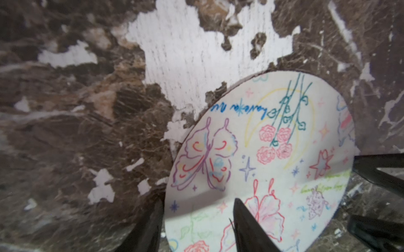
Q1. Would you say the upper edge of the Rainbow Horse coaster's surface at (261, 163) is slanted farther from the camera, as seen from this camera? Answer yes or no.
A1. no

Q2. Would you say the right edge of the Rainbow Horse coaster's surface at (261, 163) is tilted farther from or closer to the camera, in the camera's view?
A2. farther from the camera

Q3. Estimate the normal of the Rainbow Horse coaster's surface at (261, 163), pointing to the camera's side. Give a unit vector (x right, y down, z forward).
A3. x=0.26, y=0.27, z=-0.93

